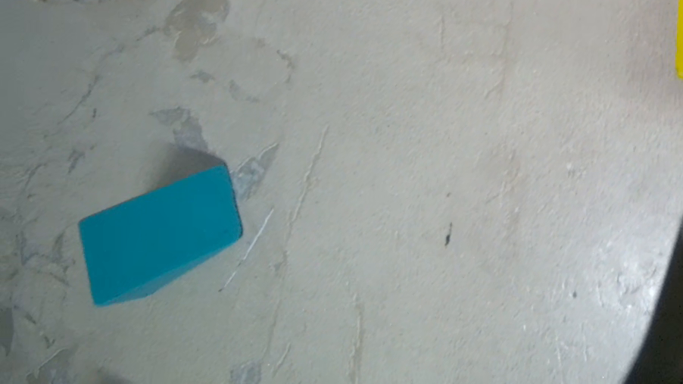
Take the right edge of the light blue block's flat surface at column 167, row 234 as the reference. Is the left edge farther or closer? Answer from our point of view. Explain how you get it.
Normal (right, down, forward): (-0.12, -0.07, -0.99)
Result: Farther.
